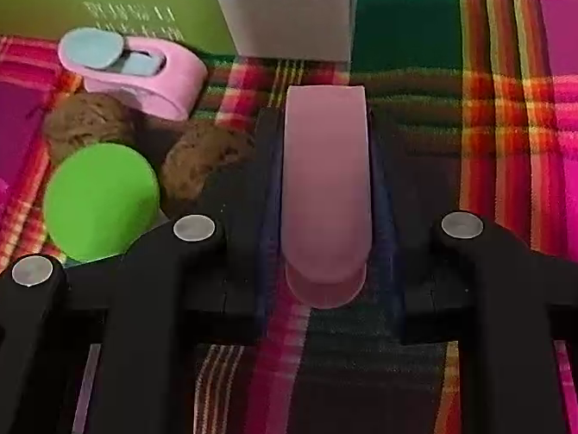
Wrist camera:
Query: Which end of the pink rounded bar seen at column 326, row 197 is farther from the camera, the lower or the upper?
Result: Upper.
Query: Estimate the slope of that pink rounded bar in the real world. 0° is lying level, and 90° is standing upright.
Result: 10 degrees.
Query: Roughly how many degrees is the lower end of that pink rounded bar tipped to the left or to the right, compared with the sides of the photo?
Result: 3 degrees left.
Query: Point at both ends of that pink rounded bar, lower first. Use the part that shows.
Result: column 320, row 307 and column 331, row 86
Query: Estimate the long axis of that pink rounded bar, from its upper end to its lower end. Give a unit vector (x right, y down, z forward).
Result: x=-0.07, y=0.99, z=-0.12
